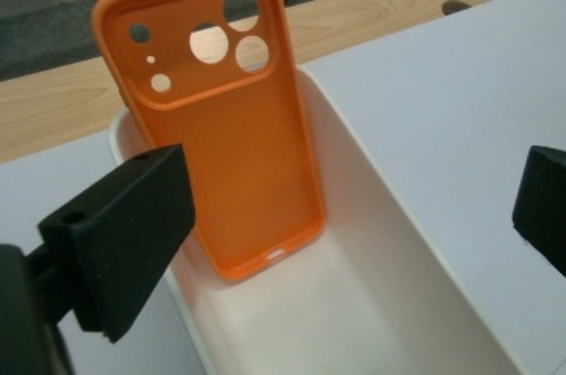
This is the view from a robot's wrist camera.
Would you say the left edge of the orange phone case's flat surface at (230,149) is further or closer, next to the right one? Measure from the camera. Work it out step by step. Normal (right, down, forward): [0.37, 0.45, -0.82]
Result: closer
